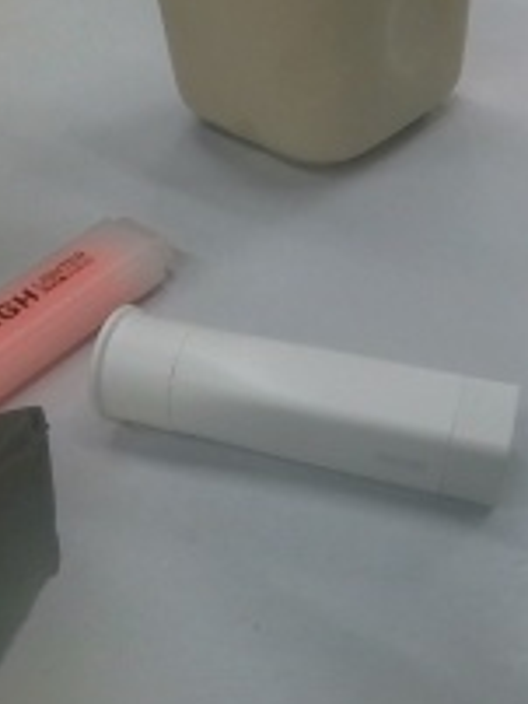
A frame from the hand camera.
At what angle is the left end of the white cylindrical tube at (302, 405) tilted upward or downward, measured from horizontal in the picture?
upward by 13 degrees

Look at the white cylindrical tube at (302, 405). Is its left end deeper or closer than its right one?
deeper

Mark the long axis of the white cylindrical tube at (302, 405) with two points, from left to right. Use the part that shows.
(93, 358) and (510, 452)

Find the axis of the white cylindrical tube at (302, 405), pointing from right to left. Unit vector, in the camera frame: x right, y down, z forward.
x=-0.95, y=-0.20, z=0.25

